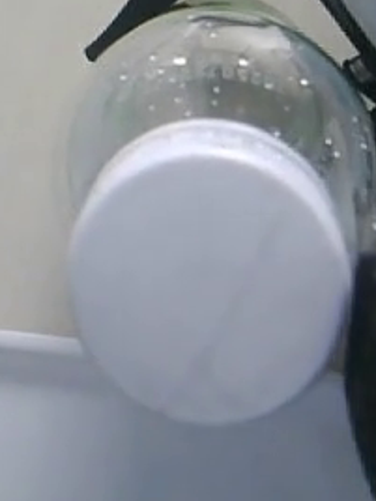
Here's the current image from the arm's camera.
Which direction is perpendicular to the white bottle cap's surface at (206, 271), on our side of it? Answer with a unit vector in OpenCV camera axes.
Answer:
(-0.15, 0.19, -0.97)
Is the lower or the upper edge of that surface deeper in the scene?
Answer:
Lower.
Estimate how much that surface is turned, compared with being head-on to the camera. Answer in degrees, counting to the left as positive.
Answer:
8
